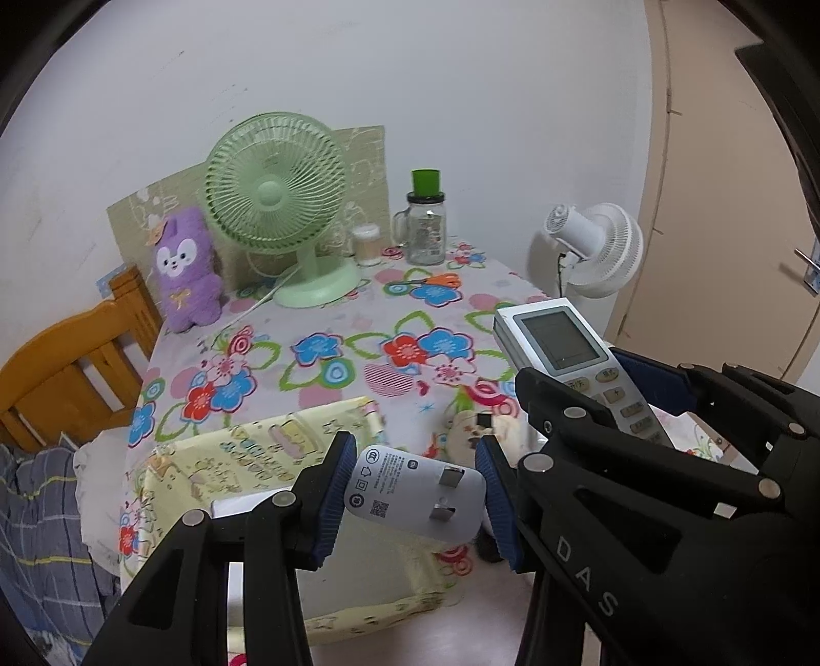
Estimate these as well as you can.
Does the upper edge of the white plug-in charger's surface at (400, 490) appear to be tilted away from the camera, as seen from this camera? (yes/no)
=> Yes
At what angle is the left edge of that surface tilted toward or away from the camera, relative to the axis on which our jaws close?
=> Away by 1°
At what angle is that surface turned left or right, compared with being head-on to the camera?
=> Left by 2°
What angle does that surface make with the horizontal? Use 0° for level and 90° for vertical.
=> 12°
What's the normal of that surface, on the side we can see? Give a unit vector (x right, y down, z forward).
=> x=-0.01, y=-0.66, z=-0.75
